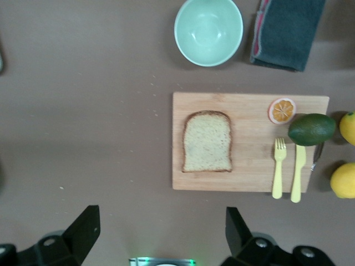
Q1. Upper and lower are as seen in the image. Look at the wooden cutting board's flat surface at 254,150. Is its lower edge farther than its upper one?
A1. yes

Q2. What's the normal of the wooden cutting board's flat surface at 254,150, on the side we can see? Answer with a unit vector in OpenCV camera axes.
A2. x=-0.05, y=0.33, z=-0.94

